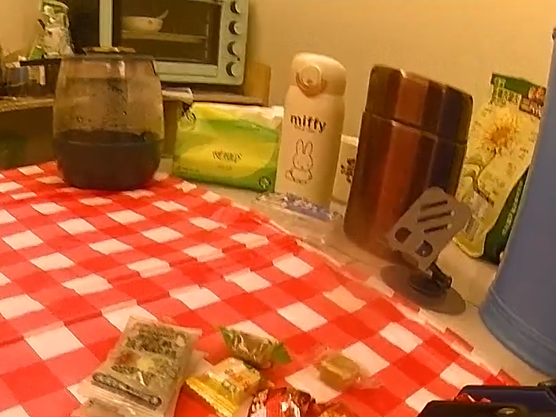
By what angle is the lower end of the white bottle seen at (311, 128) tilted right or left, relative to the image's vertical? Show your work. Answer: Ends: lower (303, 203); upper (317, 54)
Result: Left by 5 deg.
